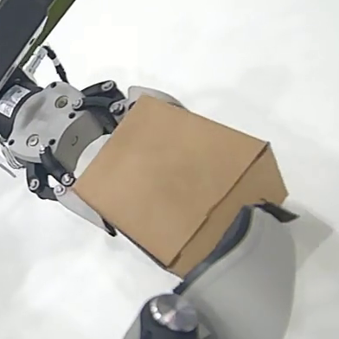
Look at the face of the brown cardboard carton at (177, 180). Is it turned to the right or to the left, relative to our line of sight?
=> Left
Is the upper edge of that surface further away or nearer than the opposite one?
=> Further away
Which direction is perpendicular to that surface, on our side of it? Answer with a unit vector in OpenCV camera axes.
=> [-0.27, -0.39, -0.88]
